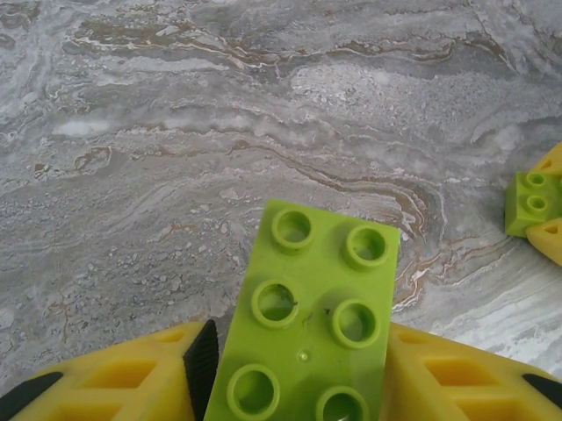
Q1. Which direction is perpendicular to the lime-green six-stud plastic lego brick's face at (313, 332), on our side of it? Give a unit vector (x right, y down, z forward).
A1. x=0.03, y=-0.35, z=-0.94

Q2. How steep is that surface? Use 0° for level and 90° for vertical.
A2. 4 deg

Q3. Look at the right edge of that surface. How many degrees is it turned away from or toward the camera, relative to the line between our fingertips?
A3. 3 deg away

